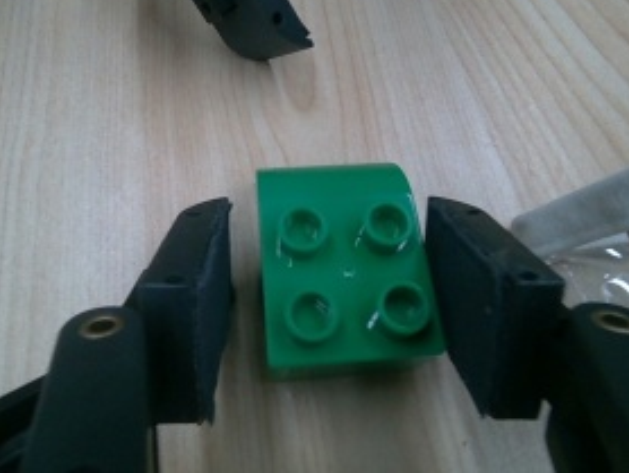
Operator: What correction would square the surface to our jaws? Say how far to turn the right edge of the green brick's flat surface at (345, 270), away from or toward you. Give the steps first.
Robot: Normal (right, down, forward): x=0.10, y=-0.40, z=-0.91
Line between the fingertips: x=1.00, y=0.00, z=0.06
Result: Turn it 3 degrees toward me
